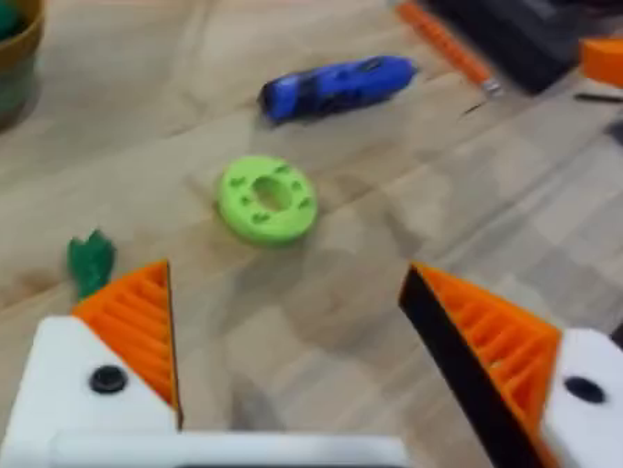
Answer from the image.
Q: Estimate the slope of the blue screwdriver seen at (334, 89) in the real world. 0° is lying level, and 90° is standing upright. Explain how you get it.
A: Ends: right (416, 71); left (260, 107)
Axis, left to right (right, down, forward): (0.73, -0.28, 0.62)
Up: (0.47, -0.51, -0.72)
Result: 2 deg
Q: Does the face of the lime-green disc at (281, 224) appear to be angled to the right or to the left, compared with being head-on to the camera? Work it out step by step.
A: Normal (right, down, forward): (0.47, -0.50, -0.73)
Result: Right
